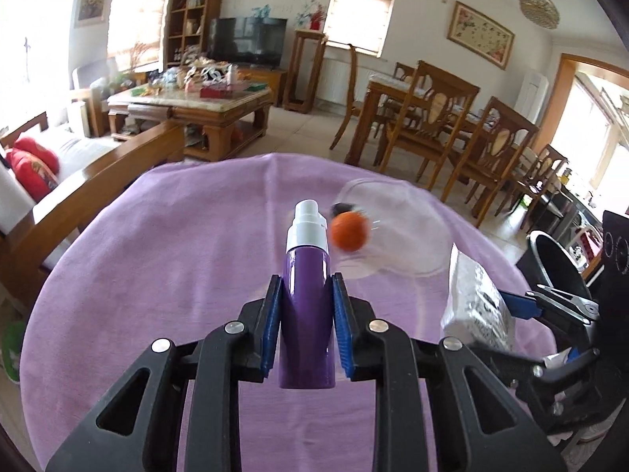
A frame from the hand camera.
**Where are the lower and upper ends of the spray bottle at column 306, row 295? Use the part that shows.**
column 306, row 389 and column 306, row 199

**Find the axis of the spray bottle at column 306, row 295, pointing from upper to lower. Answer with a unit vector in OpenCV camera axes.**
[0.02, 0.83, -0.56]

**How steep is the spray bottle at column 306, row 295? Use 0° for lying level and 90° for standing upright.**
11°

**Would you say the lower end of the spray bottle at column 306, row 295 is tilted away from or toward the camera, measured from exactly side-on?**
toward

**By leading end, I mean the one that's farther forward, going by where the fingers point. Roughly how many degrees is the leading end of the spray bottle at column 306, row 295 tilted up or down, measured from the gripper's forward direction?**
up by 38°

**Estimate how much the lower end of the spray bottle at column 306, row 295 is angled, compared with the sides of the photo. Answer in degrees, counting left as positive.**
0

